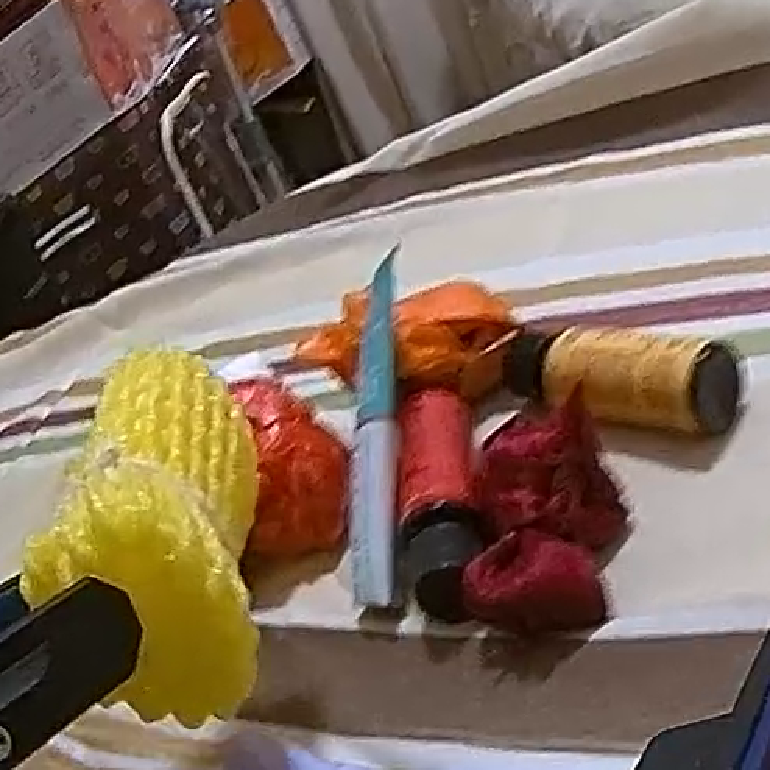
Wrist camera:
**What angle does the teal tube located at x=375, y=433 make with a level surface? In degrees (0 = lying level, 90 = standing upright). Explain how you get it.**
Ends: upper x=387, y=251; lower x=377, y=616
Axis, lower to upper (right, down, forward): (0.04, -0.93, 0.37)
Up: (-0.48, -0.74, -0.47)
Result: 30 degrees

